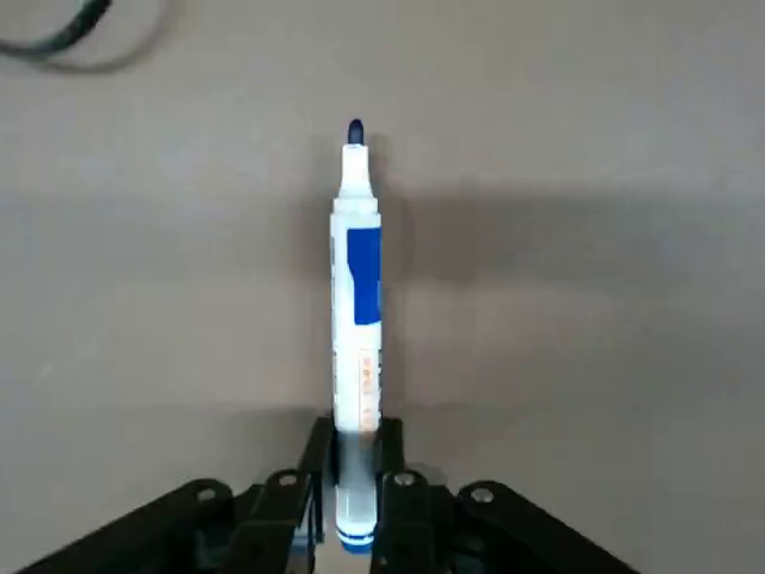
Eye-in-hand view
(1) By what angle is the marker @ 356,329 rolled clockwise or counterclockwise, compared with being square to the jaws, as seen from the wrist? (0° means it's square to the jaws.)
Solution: 0 deg
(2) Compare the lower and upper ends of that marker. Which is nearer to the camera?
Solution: the upper end
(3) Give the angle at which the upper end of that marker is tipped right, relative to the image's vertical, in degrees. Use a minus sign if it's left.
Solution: -1
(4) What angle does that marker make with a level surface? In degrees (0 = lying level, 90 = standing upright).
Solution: 0 deg
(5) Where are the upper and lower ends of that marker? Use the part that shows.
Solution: 353,120 and 358,553
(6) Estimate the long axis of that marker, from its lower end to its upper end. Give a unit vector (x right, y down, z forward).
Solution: x=0.00, y=-0.99, z=-0.15
